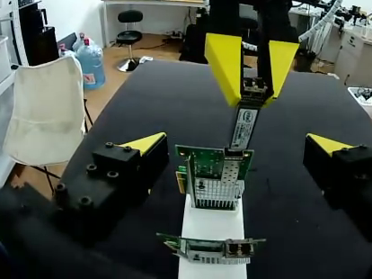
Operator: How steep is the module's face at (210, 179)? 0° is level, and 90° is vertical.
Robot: 86 degrees
